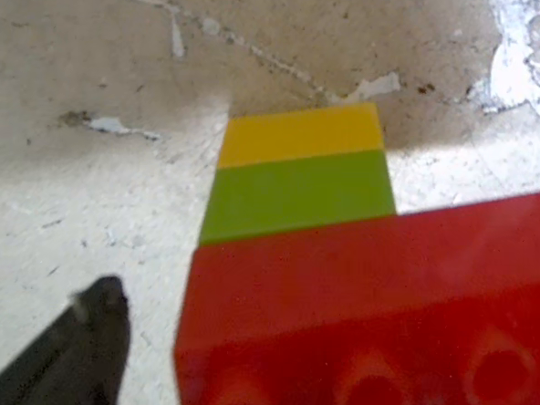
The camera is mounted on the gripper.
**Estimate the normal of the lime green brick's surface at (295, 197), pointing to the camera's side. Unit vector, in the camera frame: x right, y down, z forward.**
(-0.12, -0.84, -0.53)

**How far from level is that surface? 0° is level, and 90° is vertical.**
90 degrees

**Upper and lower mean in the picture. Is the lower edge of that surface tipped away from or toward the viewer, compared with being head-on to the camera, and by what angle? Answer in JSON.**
{"direction": "toward", "degrees": 58}

